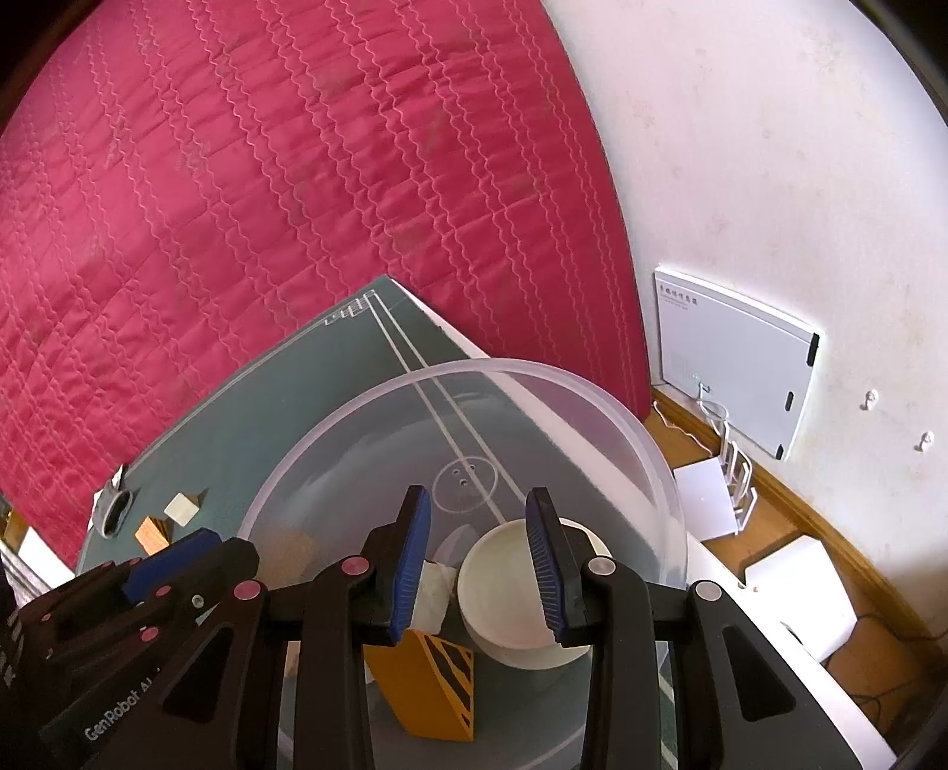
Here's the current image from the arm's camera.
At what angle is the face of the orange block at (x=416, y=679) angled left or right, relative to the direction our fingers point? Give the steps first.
Normal (right, down, forward): x=-0.22, y=-0.11, z=-0.97
Fingers: x=0.00, y=-0.21, z=0.98
Result: Left by 14°
